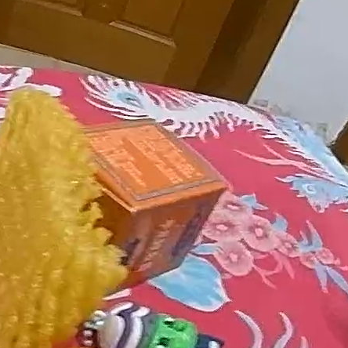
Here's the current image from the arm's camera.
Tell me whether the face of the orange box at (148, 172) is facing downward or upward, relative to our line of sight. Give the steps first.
Normal (right, down, forward): [0.39, -0.75, -0.53]
Result: up

